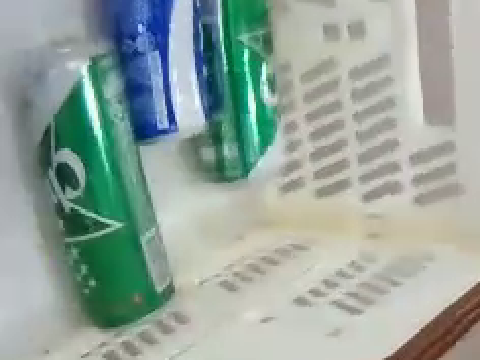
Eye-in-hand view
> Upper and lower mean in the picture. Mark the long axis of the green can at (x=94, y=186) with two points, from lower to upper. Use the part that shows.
(x=137, y=322) and (x=64, y=47)
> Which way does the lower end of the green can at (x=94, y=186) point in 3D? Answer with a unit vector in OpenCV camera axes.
x=0.21, y=0.91, z=0.35
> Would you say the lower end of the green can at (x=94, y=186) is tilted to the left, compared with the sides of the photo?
no
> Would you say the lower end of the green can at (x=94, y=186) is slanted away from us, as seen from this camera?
yes
